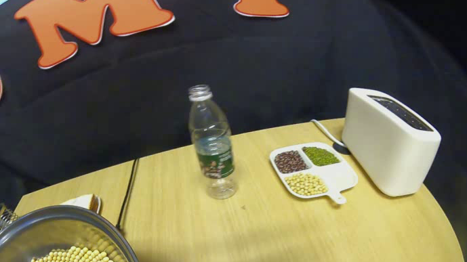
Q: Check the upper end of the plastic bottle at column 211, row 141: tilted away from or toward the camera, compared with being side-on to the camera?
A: toward the camera
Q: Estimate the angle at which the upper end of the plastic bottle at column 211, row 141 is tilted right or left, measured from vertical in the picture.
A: 11° left
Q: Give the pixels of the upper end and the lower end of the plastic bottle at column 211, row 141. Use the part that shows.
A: column 199, row 84 and column 221, row 198
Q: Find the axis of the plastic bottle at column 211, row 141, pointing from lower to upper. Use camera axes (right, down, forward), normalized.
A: (-0.10, -0.94, -0.32)
